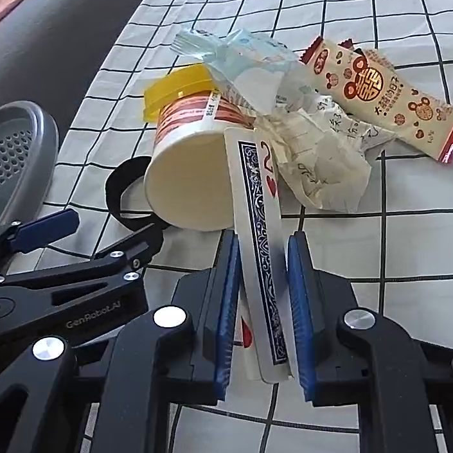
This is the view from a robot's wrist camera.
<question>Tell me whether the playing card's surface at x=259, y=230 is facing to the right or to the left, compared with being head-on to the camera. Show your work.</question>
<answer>Normal (right, down, forward): [0.46, -0.34, -0.82]
Result: Right.</answer>
